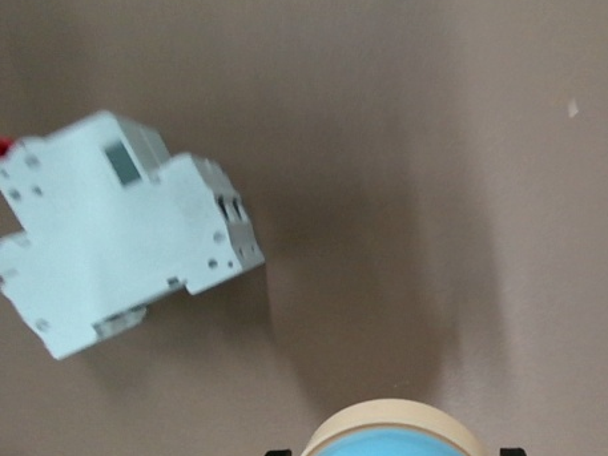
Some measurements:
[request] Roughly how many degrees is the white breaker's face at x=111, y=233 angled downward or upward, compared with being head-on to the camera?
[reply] Down by 2 degrees
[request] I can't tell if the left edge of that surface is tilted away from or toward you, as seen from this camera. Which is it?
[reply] Away
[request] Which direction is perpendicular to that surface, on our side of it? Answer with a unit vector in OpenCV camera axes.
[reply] x=-0.15, y=0.01, z=-0.99
